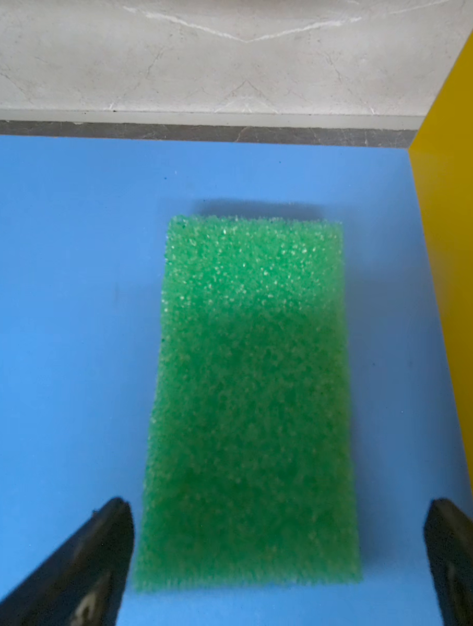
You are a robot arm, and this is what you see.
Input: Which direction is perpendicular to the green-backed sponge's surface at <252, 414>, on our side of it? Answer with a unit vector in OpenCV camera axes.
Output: [-0.02, -0.30, -0.95]
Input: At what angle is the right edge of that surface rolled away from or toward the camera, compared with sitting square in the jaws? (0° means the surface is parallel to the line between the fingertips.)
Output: away by 5°
